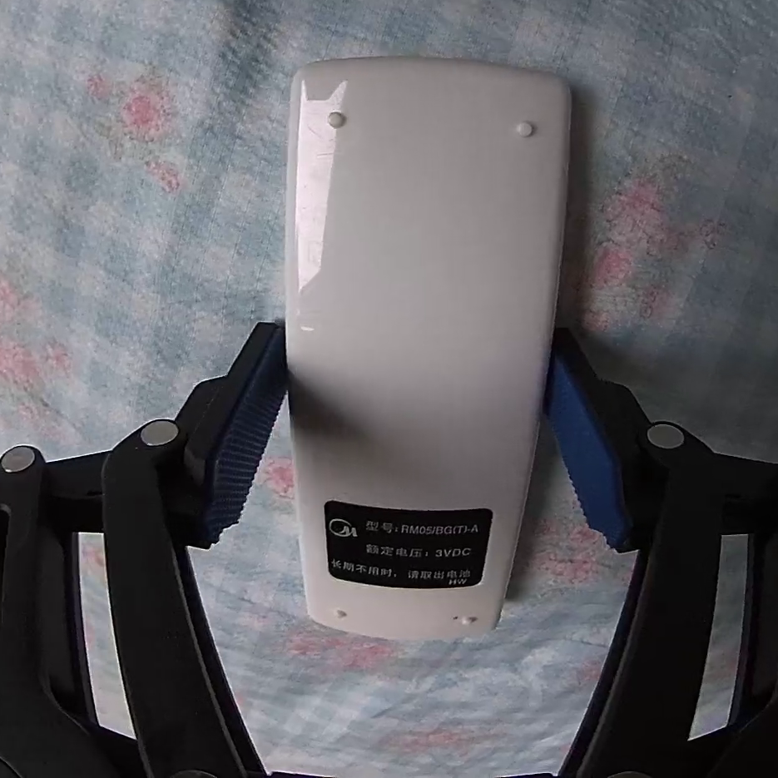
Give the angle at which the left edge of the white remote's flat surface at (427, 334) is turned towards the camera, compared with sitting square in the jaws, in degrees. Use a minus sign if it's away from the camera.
-2
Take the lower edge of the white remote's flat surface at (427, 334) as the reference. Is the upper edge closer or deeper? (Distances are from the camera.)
Closer
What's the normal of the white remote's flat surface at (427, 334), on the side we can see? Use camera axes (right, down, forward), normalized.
(-0.07, 0.43, -0.90)
